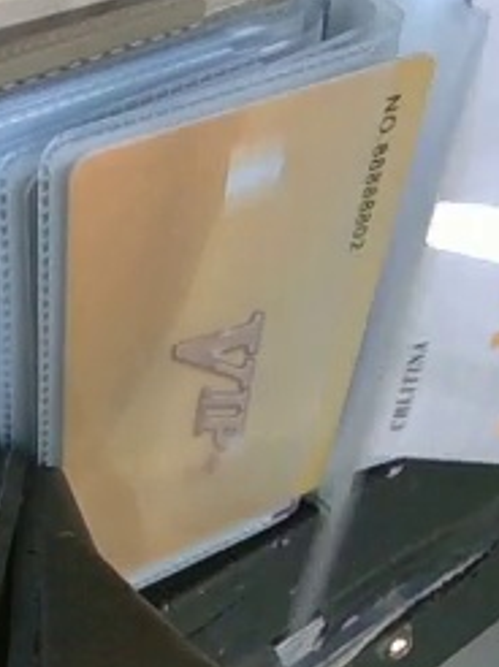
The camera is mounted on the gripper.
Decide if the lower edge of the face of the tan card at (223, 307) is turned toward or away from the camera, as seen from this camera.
away
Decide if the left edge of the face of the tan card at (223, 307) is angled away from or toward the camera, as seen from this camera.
toward
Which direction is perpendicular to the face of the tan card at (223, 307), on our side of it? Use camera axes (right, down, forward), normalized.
x=0.61, y=0.54, z=-0.58
